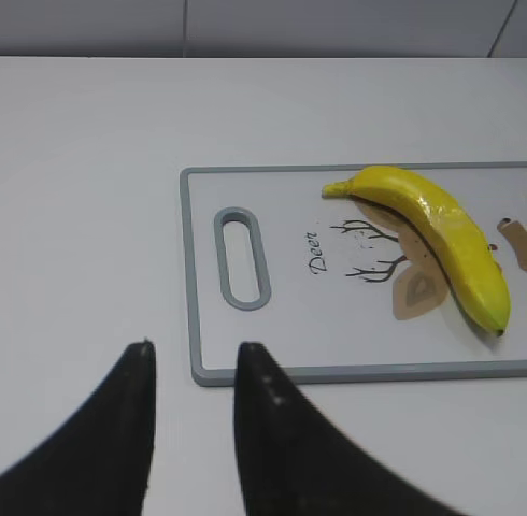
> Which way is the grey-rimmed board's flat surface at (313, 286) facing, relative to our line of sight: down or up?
Up
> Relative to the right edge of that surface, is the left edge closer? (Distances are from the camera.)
Yes
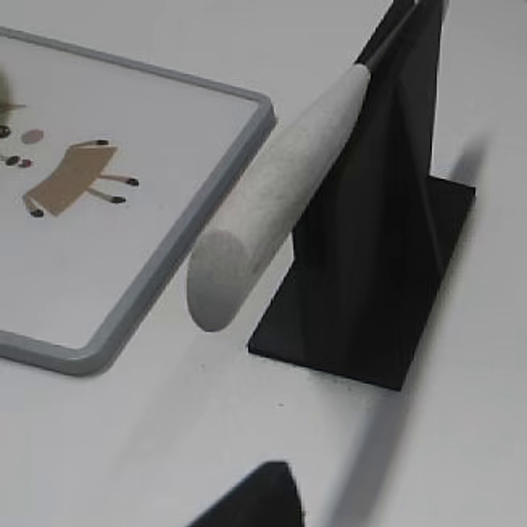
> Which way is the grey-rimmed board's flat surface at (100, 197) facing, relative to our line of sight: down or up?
Up
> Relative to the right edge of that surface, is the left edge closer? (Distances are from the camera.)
No
